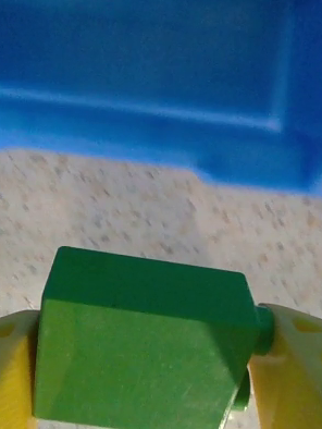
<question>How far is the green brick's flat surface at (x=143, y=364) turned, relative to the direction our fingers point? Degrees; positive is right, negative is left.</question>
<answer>0</answer>
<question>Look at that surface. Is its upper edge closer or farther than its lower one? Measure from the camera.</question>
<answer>Closer</answer>
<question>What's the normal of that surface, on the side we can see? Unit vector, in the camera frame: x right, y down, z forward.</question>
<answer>x=0.04, y=0.47, z=-0.88</answer>
